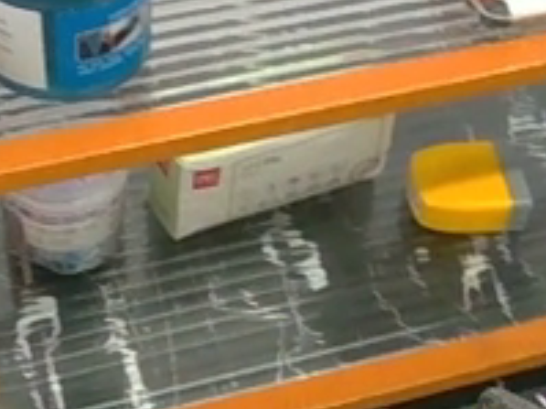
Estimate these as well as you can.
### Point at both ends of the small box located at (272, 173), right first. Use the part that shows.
(397, 141) and (150, 203)

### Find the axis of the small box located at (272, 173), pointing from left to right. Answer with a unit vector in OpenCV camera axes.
x=0.88, y=-0.23, z=0.42

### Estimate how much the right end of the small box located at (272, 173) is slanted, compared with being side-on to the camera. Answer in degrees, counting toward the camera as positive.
-25

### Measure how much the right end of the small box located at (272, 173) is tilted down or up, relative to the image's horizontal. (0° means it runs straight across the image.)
14 degrees up

